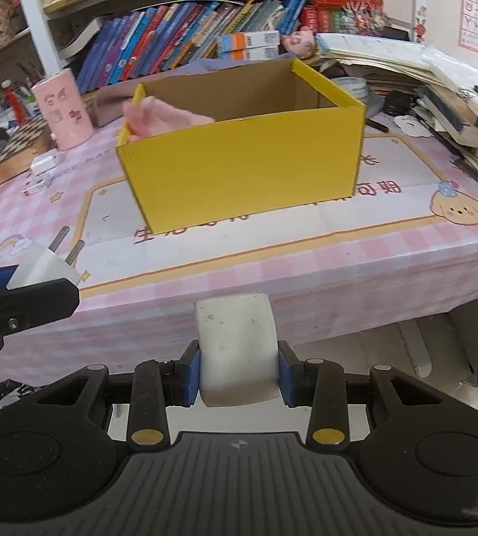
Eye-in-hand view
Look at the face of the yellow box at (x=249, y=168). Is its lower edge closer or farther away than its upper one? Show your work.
Normal (right, down, forward): (0.18, 0.77, -0.61)
Result: Farther away.
